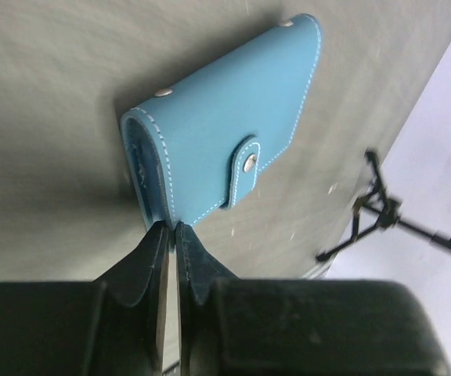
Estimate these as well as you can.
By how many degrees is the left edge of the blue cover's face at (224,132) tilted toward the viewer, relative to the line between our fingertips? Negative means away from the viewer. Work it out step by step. Normal (right, down, forward): (0.77, 0.48, -0.41)
Line between the fingertips: (0.99, 0.00, 0.15)
Result: 45
